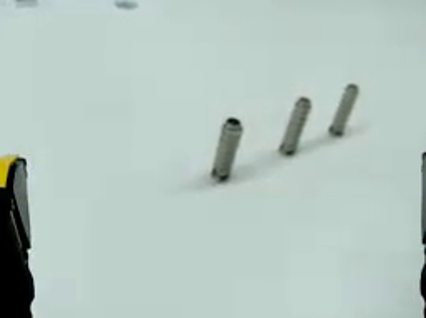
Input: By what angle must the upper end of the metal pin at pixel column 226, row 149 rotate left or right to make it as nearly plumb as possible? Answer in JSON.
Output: {"turn": "left", "degrees": 1}
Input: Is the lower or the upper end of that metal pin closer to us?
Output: The upper end.
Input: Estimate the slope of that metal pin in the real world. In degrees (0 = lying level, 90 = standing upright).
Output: 89 degrees.
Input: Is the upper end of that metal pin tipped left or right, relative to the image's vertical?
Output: Right.
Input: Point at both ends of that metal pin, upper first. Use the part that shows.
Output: column 235, row 118 and column 218, row 180
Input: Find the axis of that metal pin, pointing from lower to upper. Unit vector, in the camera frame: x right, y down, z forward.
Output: [0.17, -0.72, -0.67]
